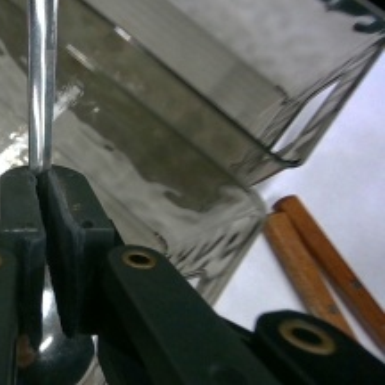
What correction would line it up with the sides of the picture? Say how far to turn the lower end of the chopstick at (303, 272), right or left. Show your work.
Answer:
Ends: lower (343, 339); upper (269, 214)
Result: turn it left by 31 deg
